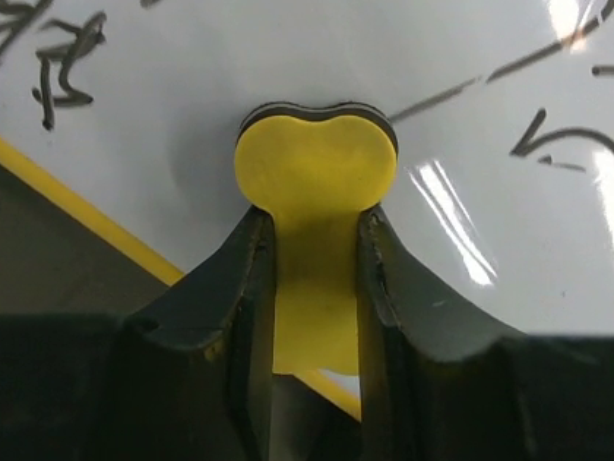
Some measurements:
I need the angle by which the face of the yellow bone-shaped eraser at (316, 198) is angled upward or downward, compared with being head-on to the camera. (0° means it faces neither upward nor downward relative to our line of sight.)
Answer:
15 degrees downward
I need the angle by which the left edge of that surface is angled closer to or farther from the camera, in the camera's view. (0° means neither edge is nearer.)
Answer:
1 degree farther from the camera
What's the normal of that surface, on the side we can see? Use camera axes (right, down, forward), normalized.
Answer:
x=-0.04, y=0.32, z=-0.95
